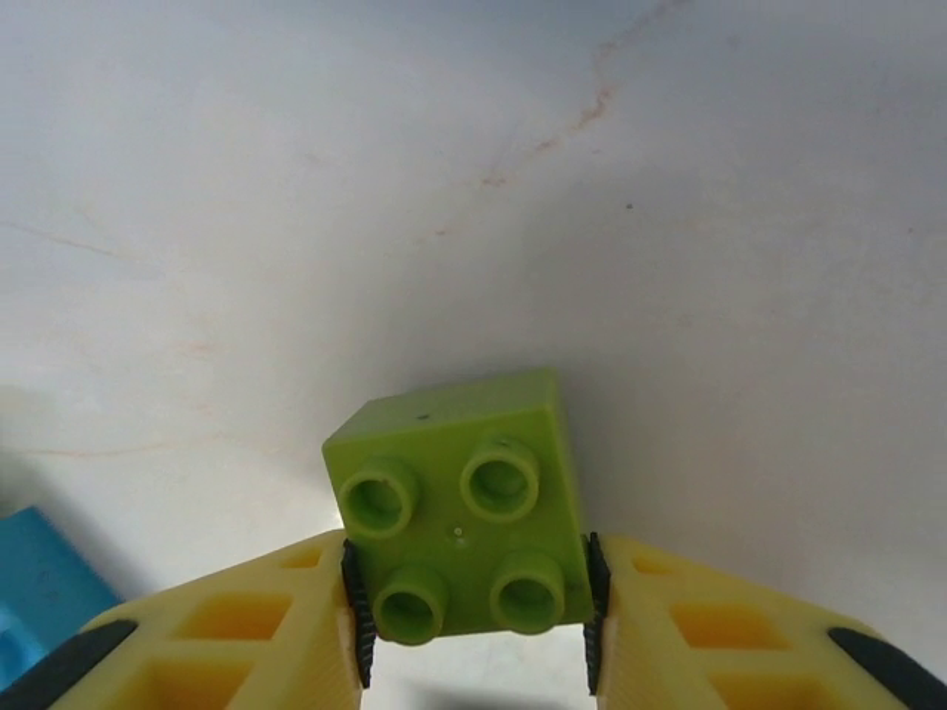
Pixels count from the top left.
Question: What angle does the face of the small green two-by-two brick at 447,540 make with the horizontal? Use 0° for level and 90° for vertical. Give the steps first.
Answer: Normal (right, down, forward): [-0.17, 0.14, -0.98]
Up: [-0.20, 0.18, -0.96]
Result: 3 deg

